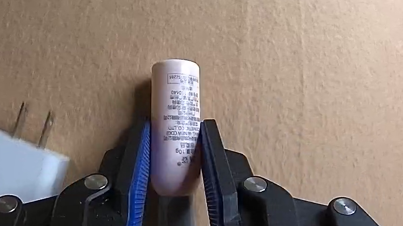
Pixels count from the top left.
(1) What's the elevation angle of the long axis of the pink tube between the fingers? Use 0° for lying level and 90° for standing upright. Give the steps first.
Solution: Ends: upper (x=174, y=59); lower (x=175, y=196)
Axis, lower to upper (right, down, forward): [-0.02, -0.99, 0.14]
Up: [0.18, -0.16, -0.97]
Result: 1 degree
